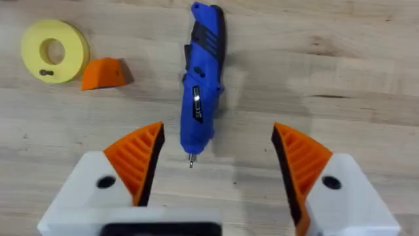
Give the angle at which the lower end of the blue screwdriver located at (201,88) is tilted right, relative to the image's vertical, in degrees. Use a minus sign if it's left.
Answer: -8
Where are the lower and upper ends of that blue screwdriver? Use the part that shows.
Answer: (191,167) and (212,4)
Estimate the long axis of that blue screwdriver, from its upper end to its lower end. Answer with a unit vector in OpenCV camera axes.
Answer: (-0.14, 0.98, 0.13)
